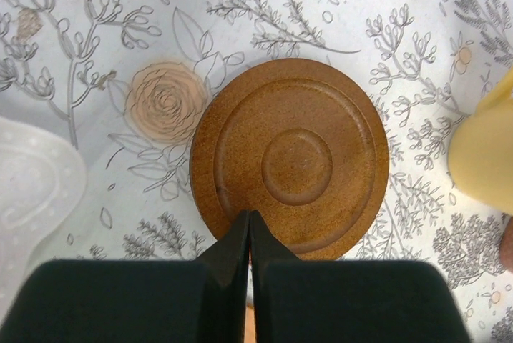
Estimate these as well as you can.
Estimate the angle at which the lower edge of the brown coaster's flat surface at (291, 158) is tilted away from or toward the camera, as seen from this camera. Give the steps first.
Normal (right, down, forward): (0.24, 0.09, -0.97)
Result: Away by 3°.

